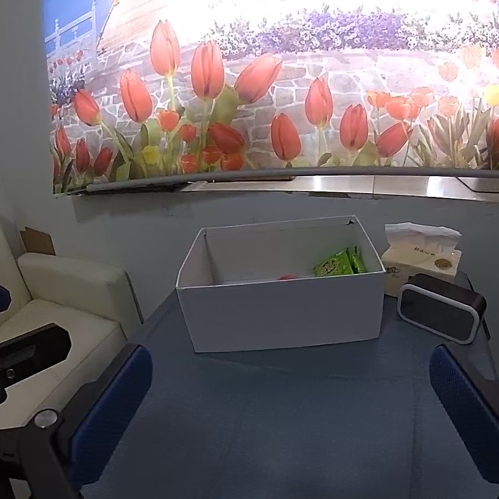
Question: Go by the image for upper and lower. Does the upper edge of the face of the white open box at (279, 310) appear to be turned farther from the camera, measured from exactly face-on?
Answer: No

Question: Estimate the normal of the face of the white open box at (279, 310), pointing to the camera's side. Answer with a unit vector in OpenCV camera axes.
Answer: x=-0.06, y=0.45, z=-0.89

